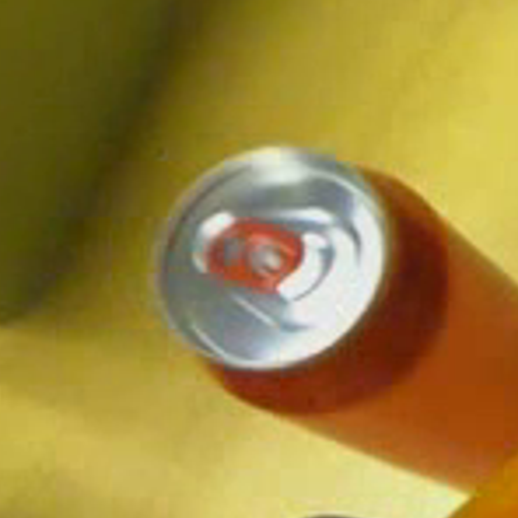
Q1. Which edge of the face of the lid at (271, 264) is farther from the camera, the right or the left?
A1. Left

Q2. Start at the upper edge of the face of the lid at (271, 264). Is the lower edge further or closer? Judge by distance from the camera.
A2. Closer

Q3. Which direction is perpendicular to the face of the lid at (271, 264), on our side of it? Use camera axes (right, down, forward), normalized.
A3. x=-0.55, y=-0.39, z=-0.74

